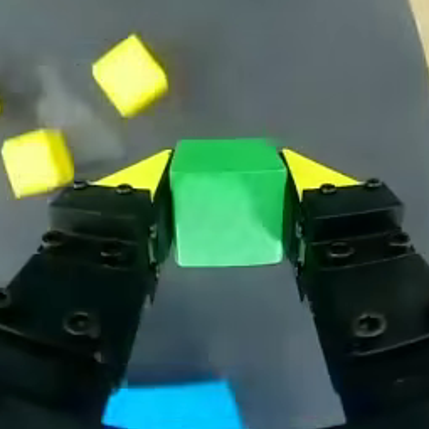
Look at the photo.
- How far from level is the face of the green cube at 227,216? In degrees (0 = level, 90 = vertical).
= 9 degrees
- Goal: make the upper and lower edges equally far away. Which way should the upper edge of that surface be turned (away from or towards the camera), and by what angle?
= Turn it 22 degrees away from the camera
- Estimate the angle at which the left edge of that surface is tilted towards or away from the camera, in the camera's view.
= 0 degrees
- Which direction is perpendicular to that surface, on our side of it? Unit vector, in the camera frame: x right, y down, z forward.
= (-0.03, 0.38, -0.93)
